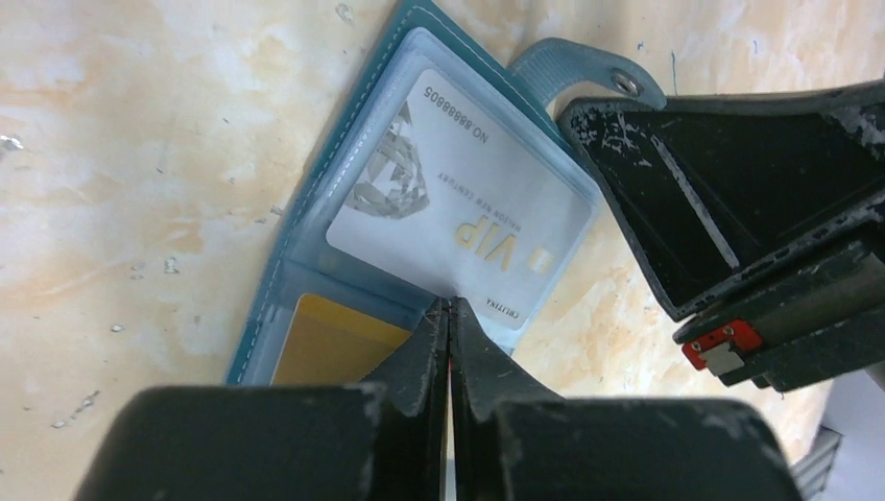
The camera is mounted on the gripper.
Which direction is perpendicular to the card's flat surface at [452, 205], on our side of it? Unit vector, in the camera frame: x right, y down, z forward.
[0.46, 0.30, -0.84]
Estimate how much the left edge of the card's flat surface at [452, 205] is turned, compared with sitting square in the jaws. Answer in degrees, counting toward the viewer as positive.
28
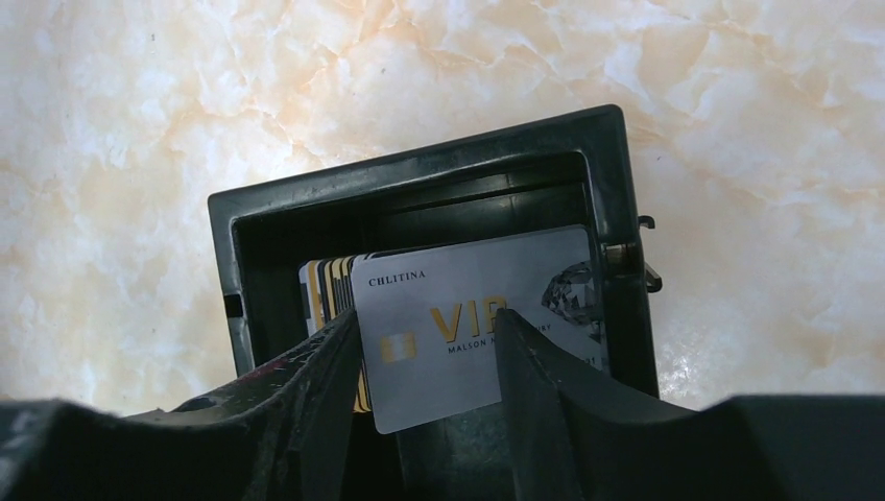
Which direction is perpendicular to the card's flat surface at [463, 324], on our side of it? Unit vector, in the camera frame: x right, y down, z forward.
[0.28, 0.02, -0.96]
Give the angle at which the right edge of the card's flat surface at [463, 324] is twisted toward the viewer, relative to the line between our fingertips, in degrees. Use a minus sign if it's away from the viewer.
-16
